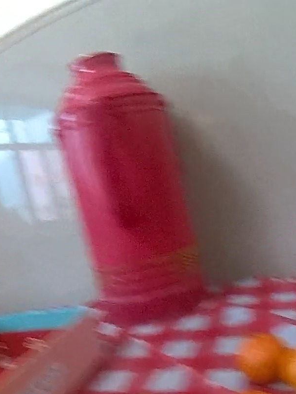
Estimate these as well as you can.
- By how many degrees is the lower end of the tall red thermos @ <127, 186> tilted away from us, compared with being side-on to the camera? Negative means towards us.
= 0
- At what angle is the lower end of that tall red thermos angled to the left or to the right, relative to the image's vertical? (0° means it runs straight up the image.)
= 13° right.
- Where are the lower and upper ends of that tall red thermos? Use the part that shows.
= <157, 322> and <95, 53>
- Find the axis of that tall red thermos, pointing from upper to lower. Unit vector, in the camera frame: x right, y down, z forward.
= x=0.21, y=0.98, z=0.04
